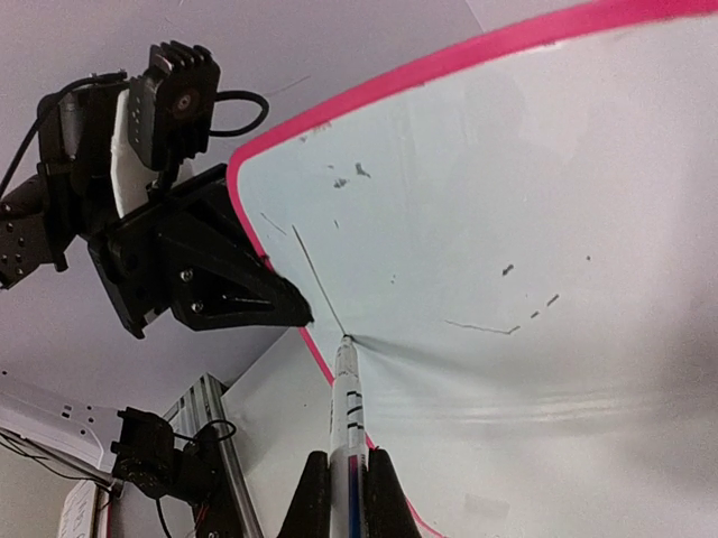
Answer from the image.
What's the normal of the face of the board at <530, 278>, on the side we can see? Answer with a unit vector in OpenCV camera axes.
x=-0.60, y=0.51, z=-0.61

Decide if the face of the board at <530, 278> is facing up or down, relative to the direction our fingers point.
Down.

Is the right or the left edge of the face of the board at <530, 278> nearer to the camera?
Right.

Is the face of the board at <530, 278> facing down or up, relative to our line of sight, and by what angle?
Down by 34°.

